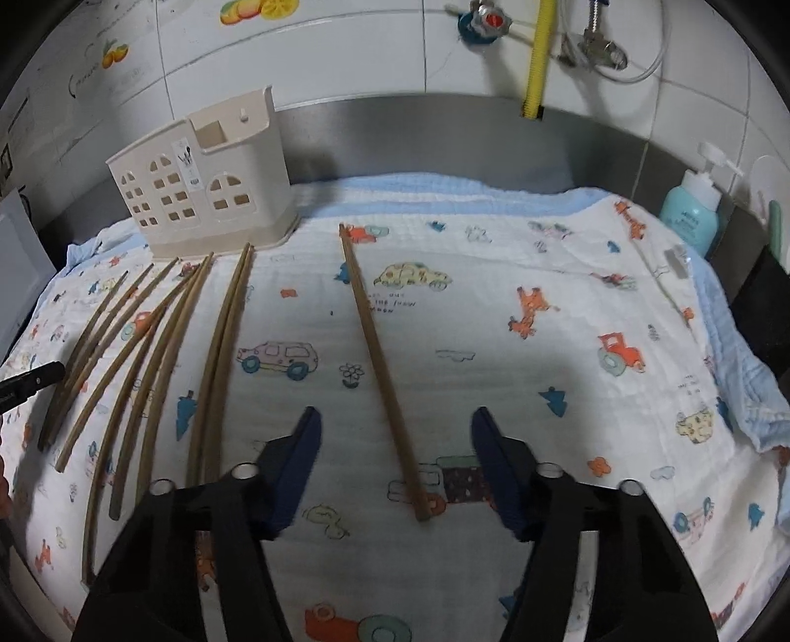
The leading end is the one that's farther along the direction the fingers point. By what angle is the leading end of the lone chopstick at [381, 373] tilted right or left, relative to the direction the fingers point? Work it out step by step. Ends: upper [341, 223]; lower [425, 520]
Axis, lower to upper (right, down, forward): x=-0.26, y=-0.72, z=0.65
Fingers: x=0.00, y=-0.21, z=0.98
Result: Left by 18 degrees
